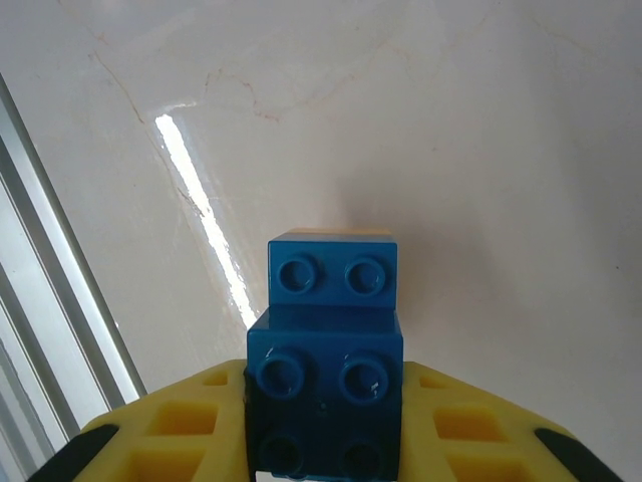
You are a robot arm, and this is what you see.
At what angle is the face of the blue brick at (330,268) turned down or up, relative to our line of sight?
Down by 5 degrees
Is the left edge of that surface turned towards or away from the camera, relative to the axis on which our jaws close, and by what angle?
Away by 8 degrees
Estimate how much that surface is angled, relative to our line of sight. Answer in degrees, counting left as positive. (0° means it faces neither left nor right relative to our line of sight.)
7
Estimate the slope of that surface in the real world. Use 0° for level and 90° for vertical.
7 degrees
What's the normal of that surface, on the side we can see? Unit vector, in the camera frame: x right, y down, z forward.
(-0.14, 0.02, -0.99)
